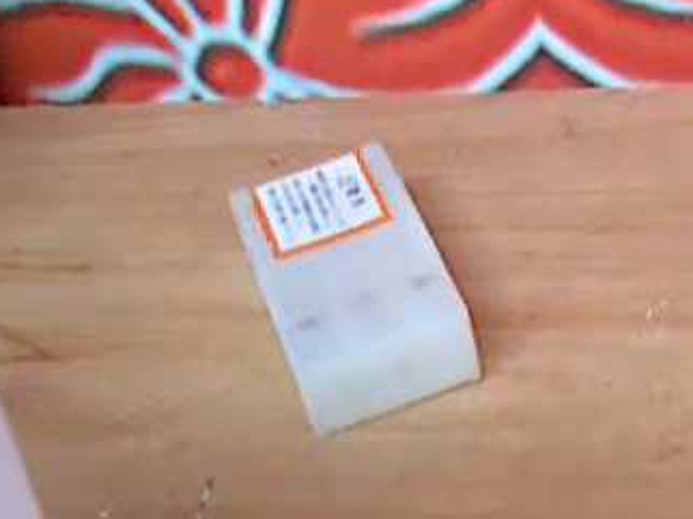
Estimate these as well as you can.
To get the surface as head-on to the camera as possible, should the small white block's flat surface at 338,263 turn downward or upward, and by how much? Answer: Turn it 62° down.
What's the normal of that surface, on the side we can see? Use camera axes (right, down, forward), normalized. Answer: x=-0.26, y=-0.85, z=-0.45
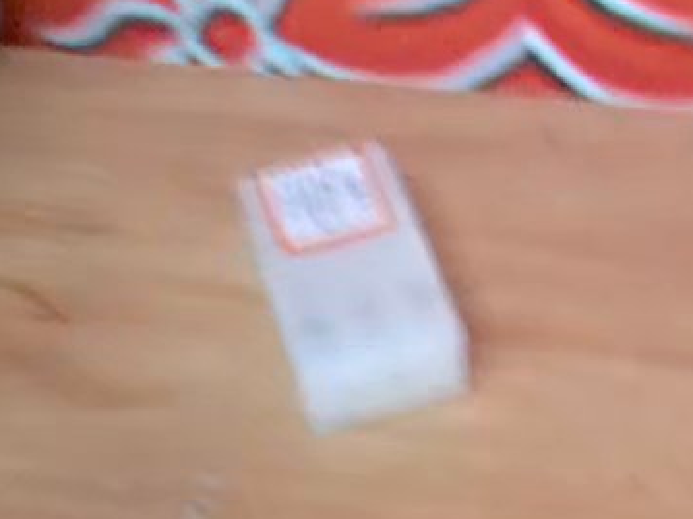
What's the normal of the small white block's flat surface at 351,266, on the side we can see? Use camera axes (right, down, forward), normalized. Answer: x=-0.14, y=-0.83, z=-0.54
